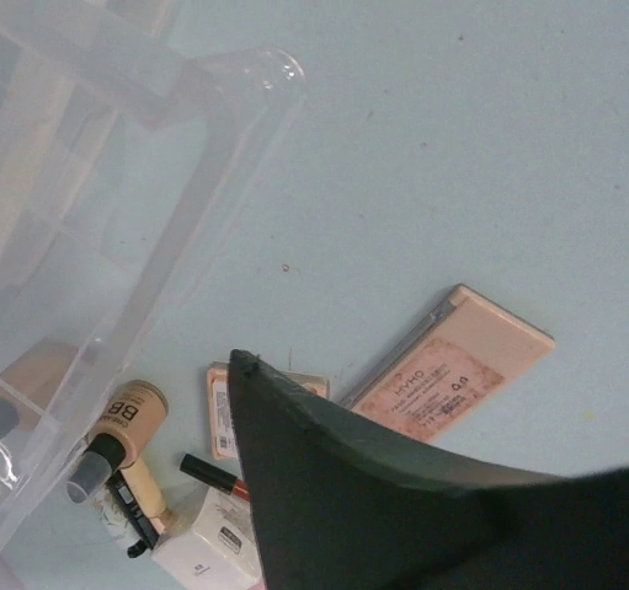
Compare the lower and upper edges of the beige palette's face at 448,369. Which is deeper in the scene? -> The lower edge
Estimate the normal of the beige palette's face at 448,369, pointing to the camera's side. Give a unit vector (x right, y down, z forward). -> x=-0.14, y=0.40, z=-0.90
